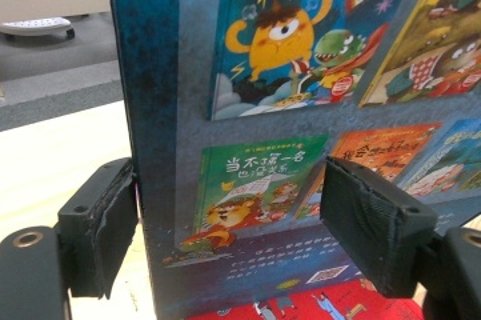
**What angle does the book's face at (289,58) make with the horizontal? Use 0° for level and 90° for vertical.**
87°

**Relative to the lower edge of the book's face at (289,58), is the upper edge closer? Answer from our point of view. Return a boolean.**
true

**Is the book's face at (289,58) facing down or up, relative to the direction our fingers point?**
down

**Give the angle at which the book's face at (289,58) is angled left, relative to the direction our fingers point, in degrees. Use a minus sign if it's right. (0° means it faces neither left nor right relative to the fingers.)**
-15

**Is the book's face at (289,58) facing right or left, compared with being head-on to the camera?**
right

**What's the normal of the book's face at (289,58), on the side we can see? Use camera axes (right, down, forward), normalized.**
(0.32, 0.69, -0.65)

